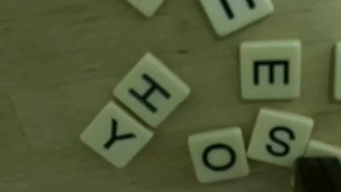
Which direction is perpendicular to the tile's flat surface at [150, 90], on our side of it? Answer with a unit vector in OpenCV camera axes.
(-0.14, 0.37, -0.92)
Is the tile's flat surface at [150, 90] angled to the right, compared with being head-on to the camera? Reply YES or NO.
NO
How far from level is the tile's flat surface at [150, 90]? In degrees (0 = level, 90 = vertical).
1 deg
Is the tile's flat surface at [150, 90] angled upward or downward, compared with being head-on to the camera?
down
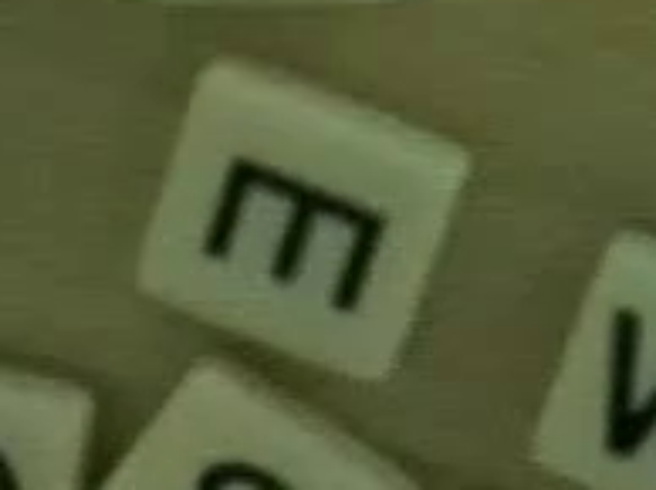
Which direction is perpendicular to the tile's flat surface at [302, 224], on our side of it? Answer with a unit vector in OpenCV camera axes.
(-0.35, 0.37, -0.86)
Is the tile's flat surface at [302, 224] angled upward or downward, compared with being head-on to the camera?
down
